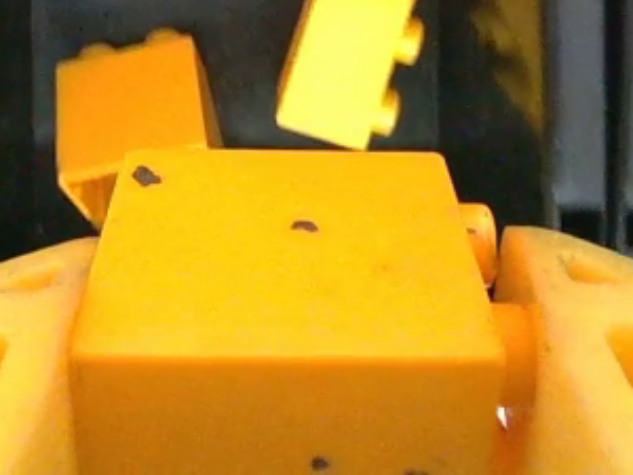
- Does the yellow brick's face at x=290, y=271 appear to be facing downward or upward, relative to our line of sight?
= Upward.
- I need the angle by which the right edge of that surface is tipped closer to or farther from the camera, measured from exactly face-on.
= Farther from the camera by 3°.
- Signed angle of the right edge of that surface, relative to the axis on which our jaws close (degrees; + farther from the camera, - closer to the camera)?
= 3
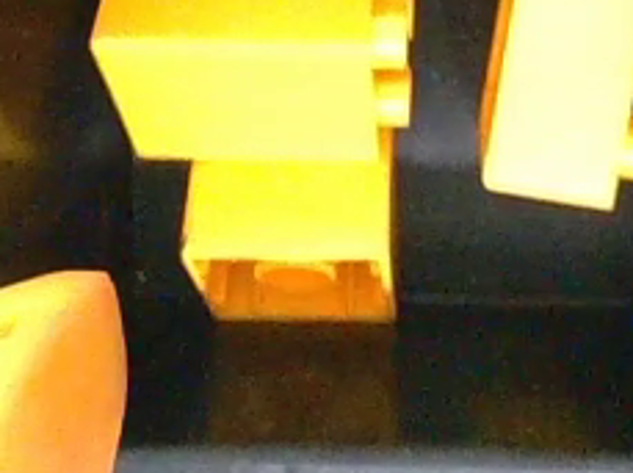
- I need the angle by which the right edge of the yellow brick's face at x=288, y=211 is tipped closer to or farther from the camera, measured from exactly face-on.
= Closer to the camera by 7°.
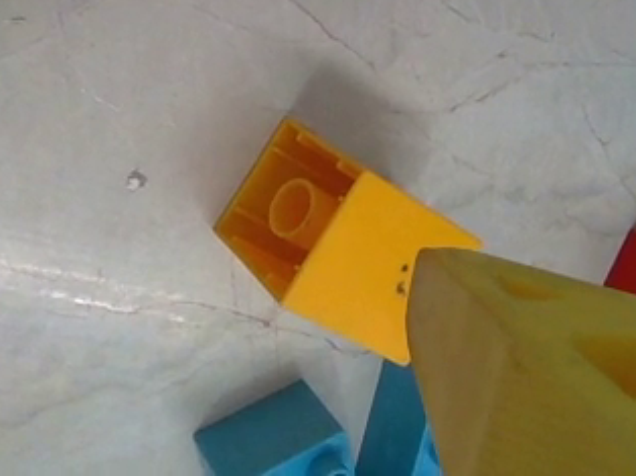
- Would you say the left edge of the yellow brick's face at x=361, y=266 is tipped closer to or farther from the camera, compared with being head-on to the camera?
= Closer to the camera.
